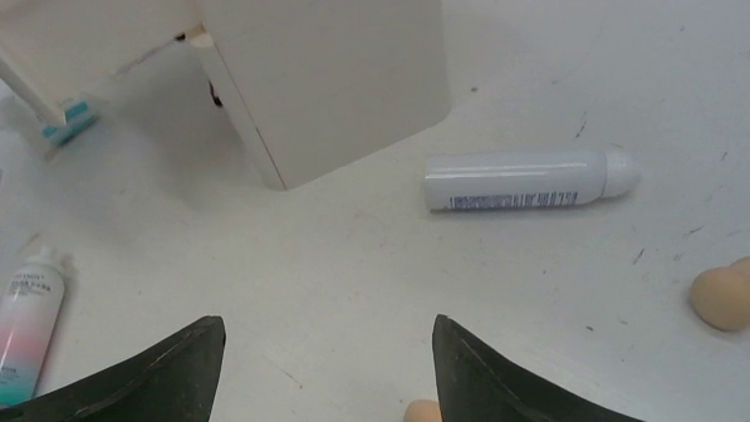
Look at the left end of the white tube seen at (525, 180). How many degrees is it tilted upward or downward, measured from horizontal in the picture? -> Down by 2 degrees.
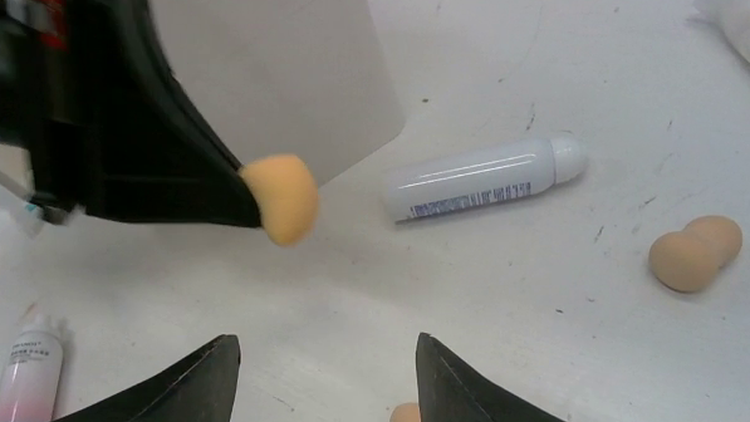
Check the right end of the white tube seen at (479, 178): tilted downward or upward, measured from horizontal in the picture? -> Up.
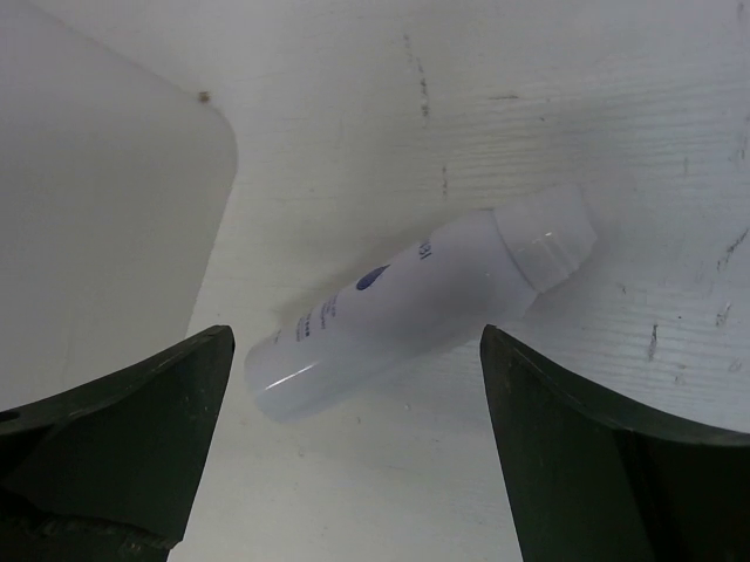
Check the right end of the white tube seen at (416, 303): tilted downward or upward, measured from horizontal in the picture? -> Up.
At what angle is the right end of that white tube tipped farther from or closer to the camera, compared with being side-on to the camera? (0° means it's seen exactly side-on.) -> Closer by 25 degrees.
